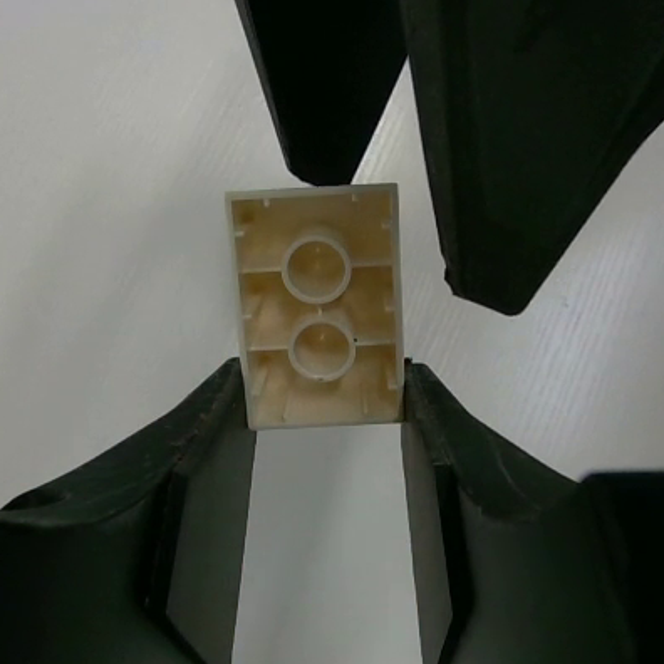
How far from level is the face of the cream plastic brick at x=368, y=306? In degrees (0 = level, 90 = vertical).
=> 25°
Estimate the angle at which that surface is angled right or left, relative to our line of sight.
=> 1° left
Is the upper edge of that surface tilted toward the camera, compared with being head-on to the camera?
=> Yep
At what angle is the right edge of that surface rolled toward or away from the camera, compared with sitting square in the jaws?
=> 2° toward the camera
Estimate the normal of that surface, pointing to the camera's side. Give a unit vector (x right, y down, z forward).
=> [-0.06, 0.28, -0.96]
